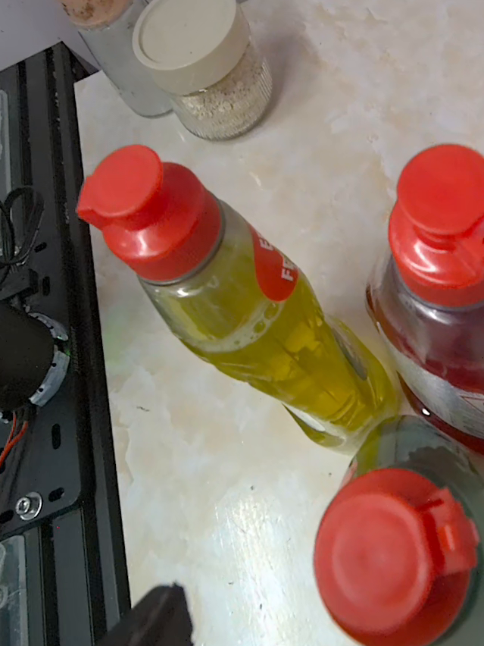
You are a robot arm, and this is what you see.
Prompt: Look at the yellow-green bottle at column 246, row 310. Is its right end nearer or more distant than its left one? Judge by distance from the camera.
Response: more distant

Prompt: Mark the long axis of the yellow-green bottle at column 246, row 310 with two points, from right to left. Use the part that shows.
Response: column 377, row 432 and column 94, row 170

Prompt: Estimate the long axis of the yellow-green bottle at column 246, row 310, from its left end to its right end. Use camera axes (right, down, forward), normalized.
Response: [0.60, 0.52, 0.60]

